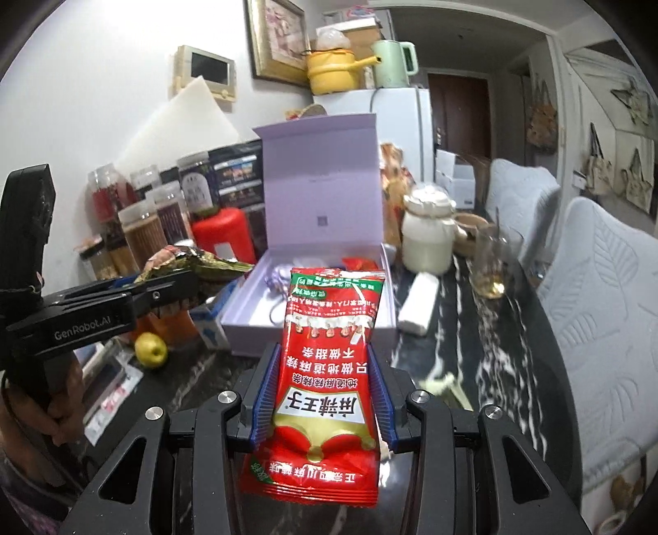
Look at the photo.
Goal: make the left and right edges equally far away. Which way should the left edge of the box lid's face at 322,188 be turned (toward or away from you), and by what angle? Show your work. Normal (right, down, forward): (-0.14, 0.17, -0.98)
Result: Turn it toward me by 10 degrees.
